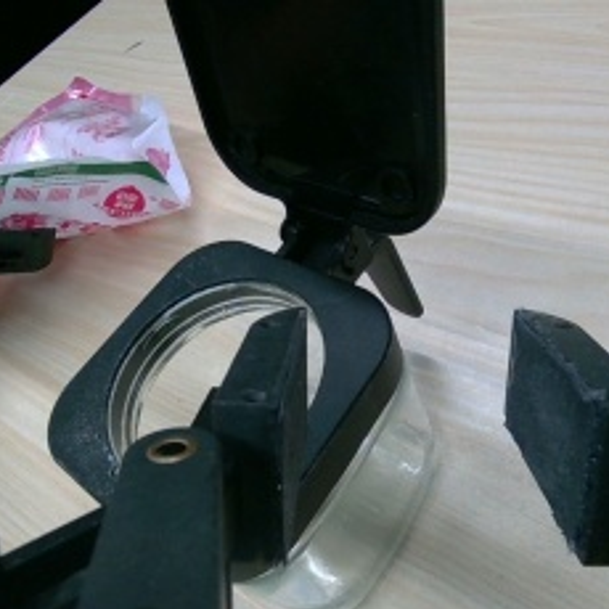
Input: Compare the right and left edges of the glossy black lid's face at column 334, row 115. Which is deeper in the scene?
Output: The left edge.
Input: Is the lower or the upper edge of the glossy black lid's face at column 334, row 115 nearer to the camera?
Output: The upper edge.
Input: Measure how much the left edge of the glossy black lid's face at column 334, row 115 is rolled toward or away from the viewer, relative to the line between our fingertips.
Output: Away from the viewer by 38 degrees.
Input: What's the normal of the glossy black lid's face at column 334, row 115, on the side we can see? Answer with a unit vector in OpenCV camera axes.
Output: x=-0.67, y=0.59, z=-0.46
